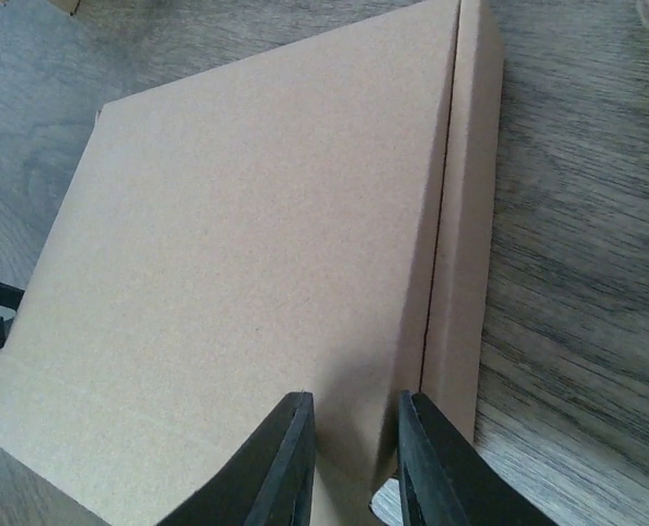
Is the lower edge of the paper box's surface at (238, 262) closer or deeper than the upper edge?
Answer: Closer
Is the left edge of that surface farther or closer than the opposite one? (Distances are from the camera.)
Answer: Farther
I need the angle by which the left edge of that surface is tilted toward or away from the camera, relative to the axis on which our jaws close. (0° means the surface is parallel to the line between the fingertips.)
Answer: 30 deg away
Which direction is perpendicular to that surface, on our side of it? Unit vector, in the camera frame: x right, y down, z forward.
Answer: x=-0.55, y=-0.32, z=-0.77
